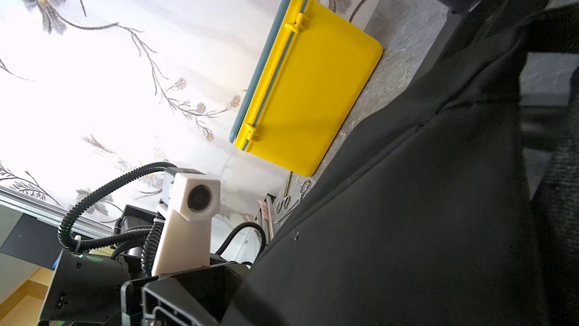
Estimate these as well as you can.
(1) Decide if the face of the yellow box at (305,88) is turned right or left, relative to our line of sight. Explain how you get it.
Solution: Normal (right, down, forward): x=0.13, y=0.35, z=-0.93
Result: Right.
